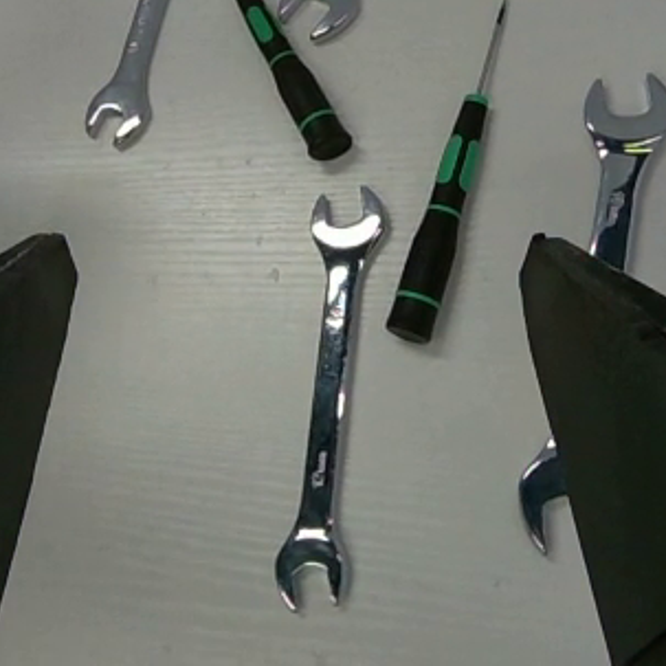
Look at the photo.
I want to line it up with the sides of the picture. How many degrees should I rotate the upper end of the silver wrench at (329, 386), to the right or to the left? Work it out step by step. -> Ends: upper (351, 185); lower (305, 612)
Result: turn it 6 degrees left
